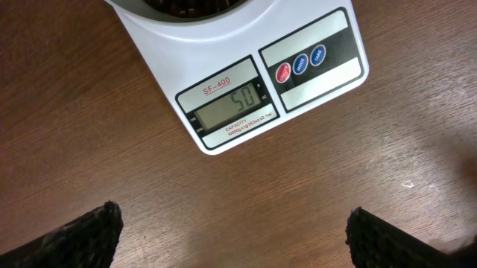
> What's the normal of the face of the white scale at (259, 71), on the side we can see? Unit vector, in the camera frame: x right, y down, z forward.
[0.03, 0.36, -0.93]
